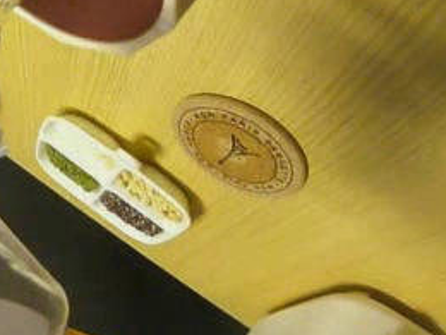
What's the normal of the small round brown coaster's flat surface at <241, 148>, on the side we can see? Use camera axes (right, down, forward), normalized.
[-0.45, 0.76, -0.47]

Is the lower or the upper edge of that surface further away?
The lower edge.

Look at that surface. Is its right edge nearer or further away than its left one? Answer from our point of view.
Nearer.

